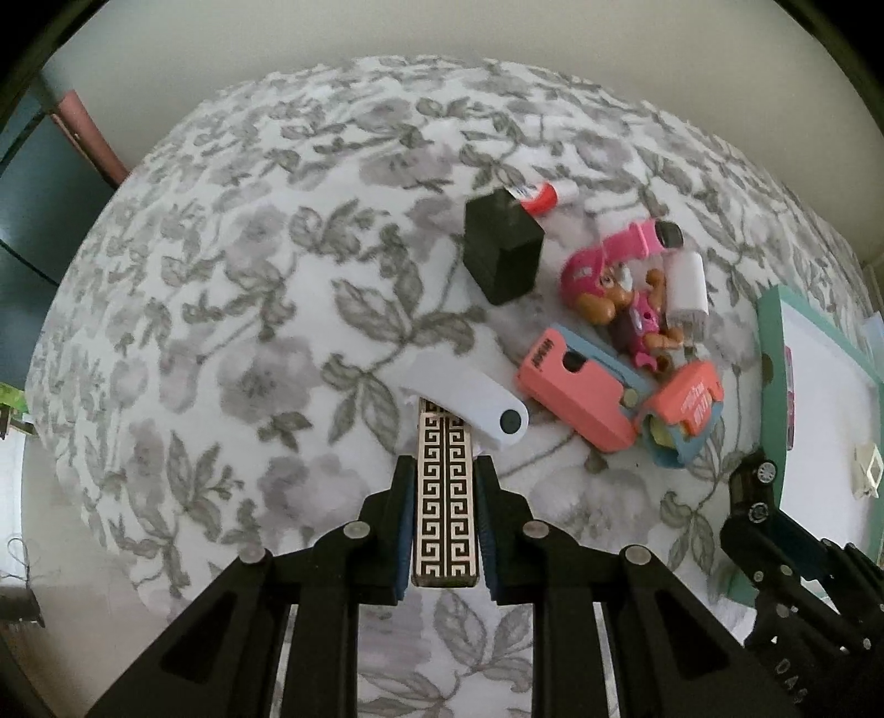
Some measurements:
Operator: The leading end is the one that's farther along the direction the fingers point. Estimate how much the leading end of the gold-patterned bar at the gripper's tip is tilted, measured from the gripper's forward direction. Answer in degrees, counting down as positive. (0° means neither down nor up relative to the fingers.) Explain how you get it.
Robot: Ends: upper 445,398; lower 443,587
Axis, lower to upper (right, down, forward): (0.01, -0.57, 0.82)
Fingers: (-0.01, -0.20, 0.98)
Result: -23
